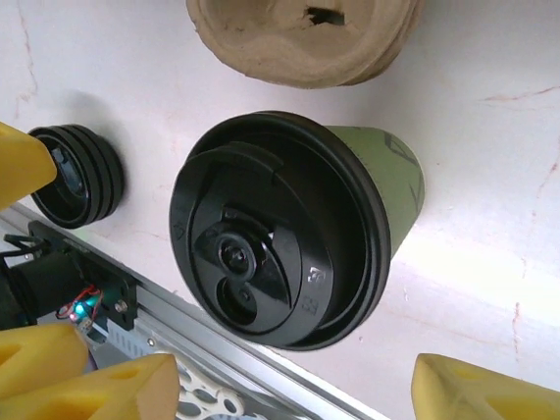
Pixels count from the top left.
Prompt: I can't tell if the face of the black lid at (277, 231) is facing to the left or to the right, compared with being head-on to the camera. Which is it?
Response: left

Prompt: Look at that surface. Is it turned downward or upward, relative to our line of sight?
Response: down

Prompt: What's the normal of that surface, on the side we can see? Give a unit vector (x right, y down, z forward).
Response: [-0.58, 0.27, -0.77]

